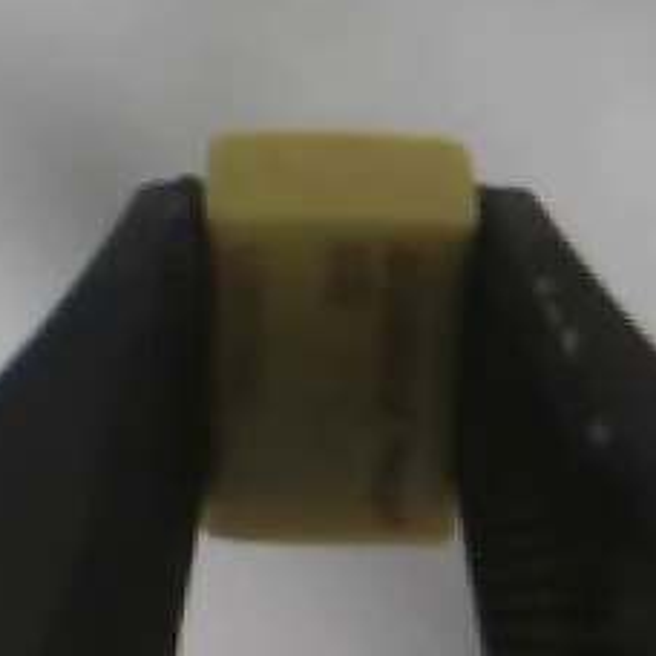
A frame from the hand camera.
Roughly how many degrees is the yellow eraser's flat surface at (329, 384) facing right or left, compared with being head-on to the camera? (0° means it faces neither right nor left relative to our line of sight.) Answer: 0°.
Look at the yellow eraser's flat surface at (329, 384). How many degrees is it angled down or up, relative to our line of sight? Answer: 40° down.
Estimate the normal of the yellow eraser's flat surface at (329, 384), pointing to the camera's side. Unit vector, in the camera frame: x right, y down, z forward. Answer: x=0.00, y=0.62, z=-0.79
